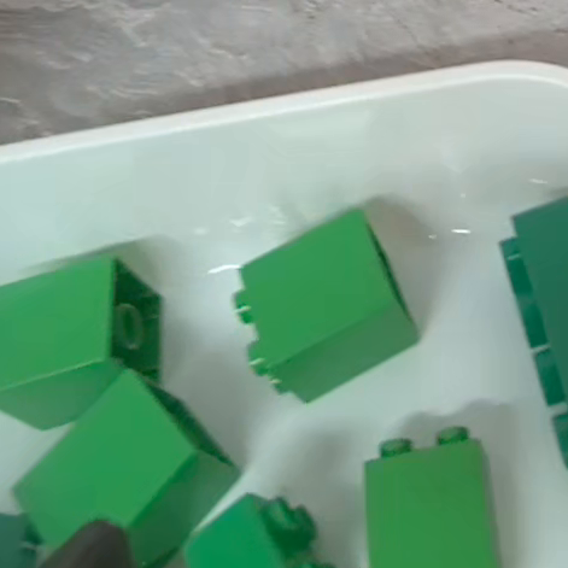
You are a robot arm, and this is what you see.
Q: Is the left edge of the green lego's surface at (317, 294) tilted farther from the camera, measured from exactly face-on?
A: Yes.
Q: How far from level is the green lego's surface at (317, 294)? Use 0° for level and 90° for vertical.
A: 1°.
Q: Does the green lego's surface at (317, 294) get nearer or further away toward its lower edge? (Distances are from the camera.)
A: Nearer.
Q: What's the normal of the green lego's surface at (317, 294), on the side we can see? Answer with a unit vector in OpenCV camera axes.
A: (-0.36, -0.38, -0.85)
